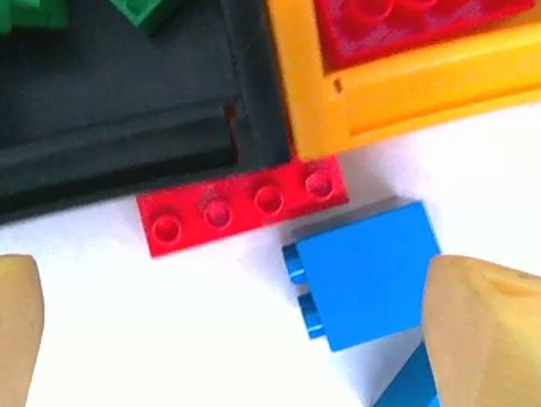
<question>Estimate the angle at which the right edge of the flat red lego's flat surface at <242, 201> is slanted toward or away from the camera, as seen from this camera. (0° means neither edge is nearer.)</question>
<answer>toward the camera by 2 degrees</answer>
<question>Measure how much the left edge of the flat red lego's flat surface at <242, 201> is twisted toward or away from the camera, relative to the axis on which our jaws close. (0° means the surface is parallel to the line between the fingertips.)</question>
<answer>away from the camera by 3 degrees</answer>
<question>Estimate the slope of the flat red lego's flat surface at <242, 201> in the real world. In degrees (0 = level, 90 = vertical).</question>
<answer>1 degree</answer>
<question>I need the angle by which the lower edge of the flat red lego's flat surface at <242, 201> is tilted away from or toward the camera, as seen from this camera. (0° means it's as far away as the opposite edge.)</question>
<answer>away from the camera by 6 degrees</answer>
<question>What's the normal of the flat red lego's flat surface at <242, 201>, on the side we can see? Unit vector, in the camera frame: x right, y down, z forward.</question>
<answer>(0.01, 0.10, -0.99)</answer>
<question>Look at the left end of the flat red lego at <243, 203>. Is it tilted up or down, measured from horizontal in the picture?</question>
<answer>down</answer>
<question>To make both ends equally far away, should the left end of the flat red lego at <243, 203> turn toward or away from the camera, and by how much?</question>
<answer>turn it toward the camera by 4 degrees</answer>
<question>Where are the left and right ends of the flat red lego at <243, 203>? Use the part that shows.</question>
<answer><142, 231> and <343, 175></answer>
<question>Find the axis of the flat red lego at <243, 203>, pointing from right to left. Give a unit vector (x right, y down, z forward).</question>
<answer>(-0.96, 0.27, 0.03)</answer>
